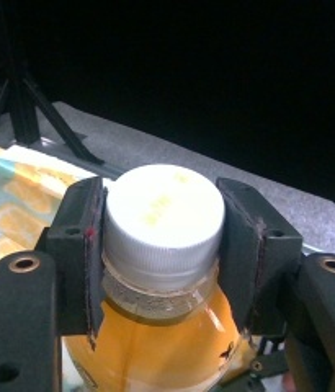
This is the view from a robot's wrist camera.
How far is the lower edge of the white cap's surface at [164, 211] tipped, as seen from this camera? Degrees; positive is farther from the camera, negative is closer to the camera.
-42
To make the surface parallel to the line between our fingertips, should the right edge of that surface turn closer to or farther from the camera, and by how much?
Turn it 1° closer to the camera
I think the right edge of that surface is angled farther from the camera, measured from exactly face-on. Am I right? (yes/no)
Yes
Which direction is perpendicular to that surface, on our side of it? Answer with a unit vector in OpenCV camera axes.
x=0.11, y=-0.70, z=-0.71
